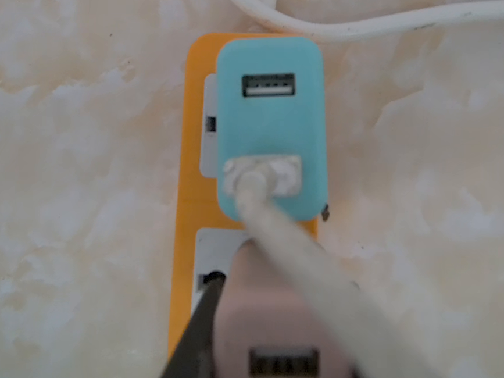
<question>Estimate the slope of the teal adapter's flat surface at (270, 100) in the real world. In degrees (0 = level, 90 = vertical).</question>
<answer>8 deg</answer>
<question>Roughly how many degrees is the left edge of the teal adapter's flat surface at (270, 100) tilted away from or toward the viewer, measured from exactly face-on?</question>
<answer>0 deg</answer>
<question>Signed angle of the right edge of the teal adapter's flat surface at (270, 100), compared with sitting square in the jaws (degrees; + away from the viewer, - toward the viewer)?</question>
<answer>2</answer>
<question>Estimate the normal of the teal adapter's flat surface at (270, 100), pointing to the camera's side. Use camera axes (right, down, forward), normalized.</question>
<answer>x=-0.04, y=0.03, z=-1.00</answer>
